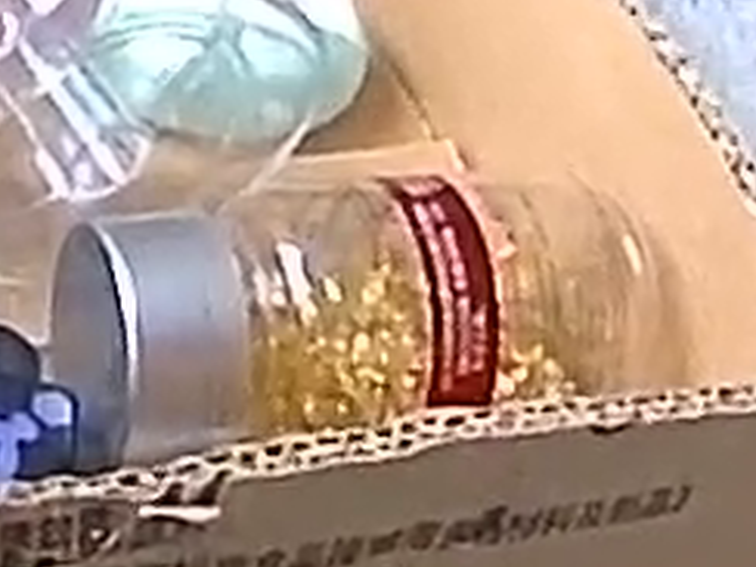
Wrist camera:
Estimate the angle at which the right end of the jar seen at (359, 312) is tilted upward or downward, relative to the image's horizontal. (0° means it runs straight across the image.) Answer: 8° up.
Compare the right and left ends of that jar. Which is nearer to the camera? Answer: Left.
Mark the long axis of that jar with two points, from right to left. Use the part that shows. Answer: (665, 269) and (50, 352)
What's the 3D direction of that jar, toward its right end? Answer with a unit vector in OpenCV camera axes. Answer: x=0.91, y=-0.11, z=0.39
